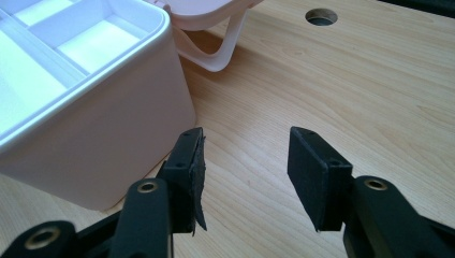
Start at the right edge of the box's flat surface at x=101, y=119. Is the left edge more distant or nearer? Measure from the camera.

nearer

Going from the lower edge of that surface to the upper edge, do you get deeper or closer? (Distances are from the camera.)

closer

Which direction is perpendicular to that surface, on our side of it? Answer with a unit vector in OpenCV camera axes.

x=0.76, y=0.52, z=-0.38

